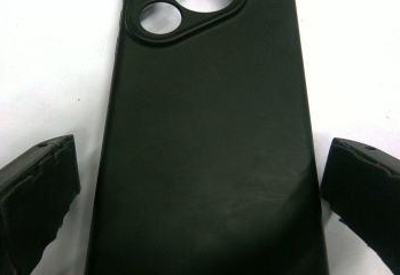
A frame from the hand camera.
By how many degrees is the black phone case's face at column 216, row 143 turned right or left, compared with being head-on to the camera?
Right by 8°.
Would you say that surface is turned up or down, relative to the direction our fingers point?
Up.
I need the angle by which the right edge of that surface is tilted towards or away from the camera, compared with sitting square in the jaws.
Towards by 1°.
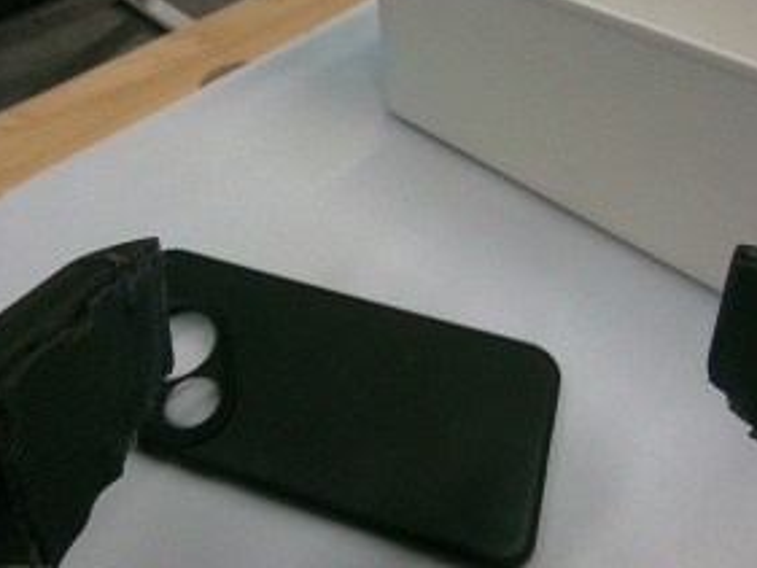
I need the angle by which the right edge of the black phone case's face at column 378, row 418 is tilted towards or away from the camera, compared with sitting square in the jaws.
Away by 1°.
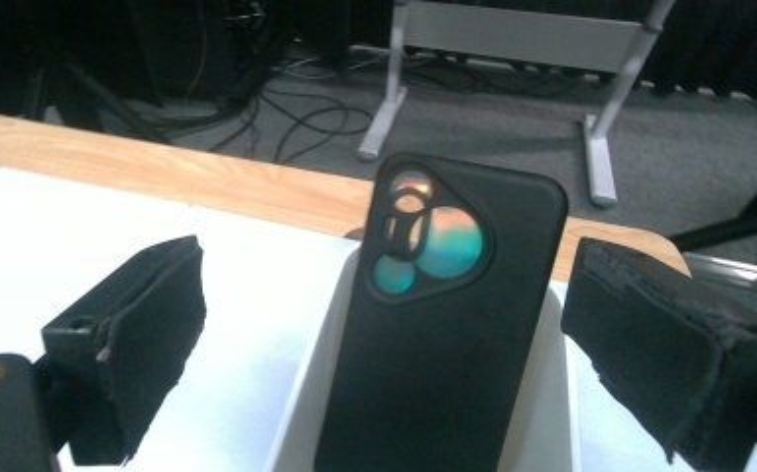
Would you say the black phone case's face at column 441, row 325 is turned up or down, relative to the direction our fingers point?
Up.
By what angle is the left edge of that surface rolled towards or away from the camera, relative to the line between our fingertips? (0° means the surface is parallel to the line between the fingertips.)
Away by 16°.
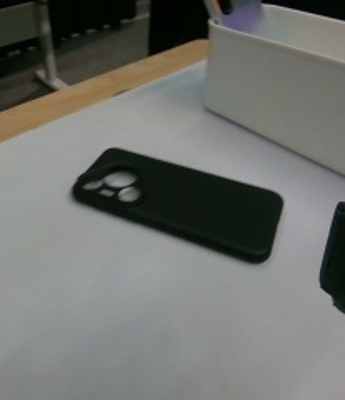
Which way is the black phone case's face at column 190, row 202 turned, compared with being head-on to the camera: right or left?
Right.
